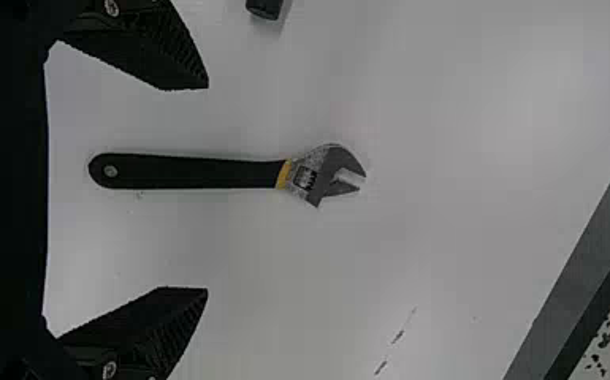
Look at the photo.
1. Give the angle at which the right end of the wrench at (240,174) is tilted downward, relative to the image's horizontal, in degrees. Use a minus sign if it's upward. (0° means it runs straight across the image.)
1
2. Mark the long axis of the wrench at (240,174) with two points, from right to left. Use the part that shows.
(365,175) and (89,173)
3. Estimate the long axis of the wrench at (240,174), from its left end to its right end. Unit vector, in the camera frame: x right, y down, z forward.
[1.00, 0.00, 0.06]
